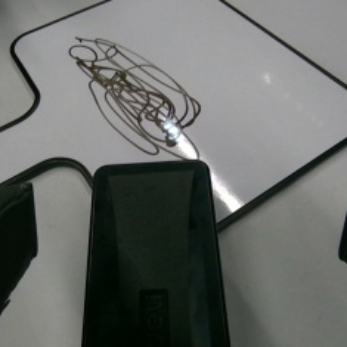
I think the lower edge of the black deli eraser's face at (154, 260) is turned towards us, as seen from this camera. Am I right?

yes

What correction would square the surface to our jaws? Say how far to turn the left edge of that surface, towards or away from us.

turn it 5 deg towards us

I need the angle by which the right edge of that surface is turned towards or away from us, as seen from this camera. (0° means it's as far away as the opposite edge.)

4 deg towards

